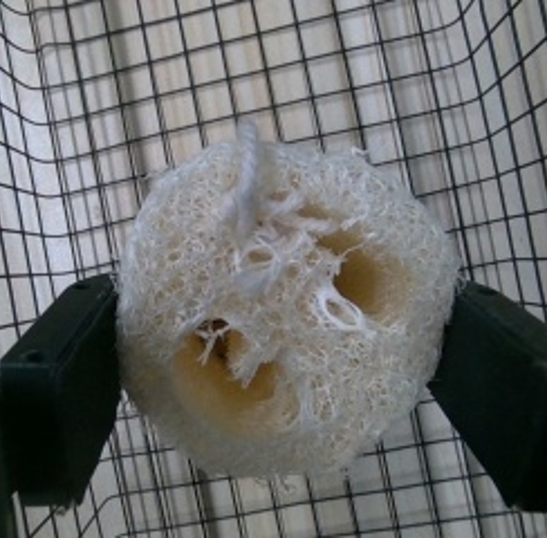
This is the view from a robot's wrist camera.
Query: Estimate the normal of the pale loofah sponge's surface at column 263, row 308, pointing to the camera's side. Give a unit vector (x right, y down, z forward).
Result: x=0.12, y=0.24, z=-0.96
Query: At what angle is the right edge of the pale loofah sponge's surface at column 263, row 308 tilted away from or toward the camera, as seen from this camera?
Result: away by 6 deg
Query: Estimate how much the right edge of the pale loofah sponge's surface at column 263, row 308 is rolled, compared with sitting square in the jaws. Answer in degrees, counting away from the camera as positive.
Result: 2
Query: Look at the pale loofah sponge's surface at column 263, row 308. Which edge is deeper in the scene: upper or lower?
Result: lower
